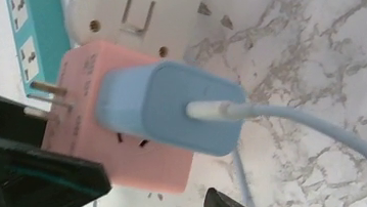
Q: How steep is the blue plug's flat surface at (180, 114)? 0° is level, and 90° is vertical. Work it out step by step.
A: Normal (right, down, forward): (0.60, 0.04, -0.80)
Up: (-0.71, 0.08, -0.70)
Result: 83°
